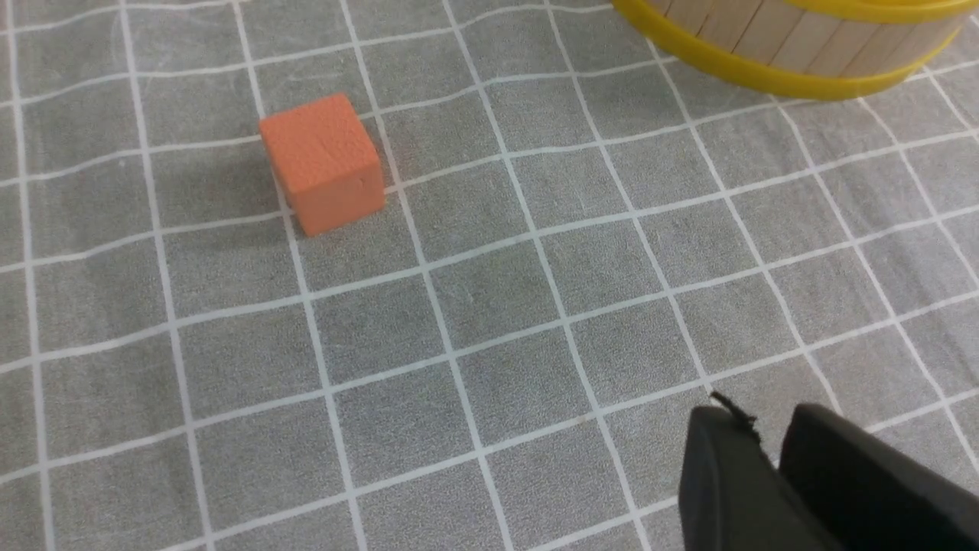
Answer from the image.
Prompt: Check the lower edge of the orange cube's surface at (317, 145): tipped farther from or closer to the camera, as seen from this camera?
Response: Closer.

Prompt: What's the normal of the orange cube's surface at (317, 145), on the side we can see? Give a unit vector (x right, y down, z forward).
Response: [0.14, -0.41, -0.90]

